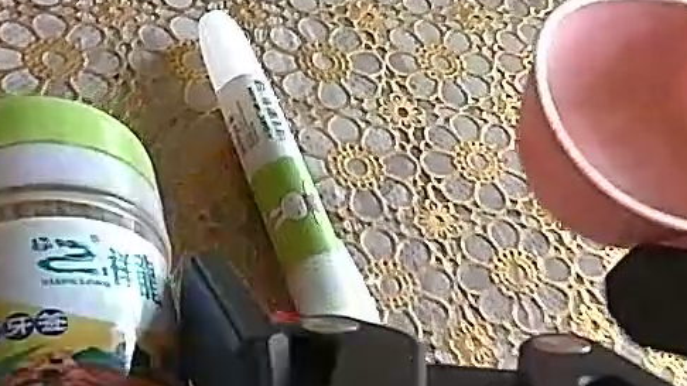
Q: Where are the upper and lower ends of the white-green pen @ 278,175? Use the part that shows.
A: 206,12 and 347,337
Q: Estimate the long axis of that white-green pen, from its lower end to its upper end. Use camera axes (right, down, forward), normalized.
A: (-0.38, -0.80, 0.45)
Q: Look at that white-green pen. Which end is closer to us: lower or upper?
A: lower
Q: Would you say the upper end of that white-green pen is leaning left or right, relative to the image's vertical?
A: left
